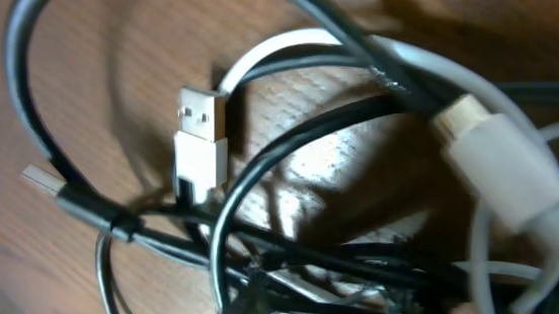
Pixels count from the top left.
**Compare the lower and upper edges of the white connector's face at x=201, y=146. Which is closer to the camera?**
upper

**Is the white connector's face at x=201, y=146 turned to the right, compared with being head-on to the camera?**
no

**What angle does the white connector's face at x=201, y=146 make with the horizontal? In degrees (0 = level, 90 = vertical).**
3°

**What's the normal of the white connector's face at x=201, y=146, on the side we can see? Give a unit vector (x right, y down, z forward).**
[-0.43, 0.29, -0.86]

